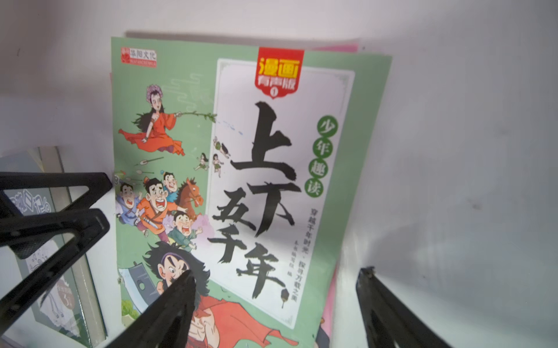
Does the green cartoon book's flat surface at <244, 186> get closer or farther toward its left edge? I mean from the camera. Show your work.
Normal (right, down, forward): x=-0.35, y=0.20, z=-0.92
Result: Farther

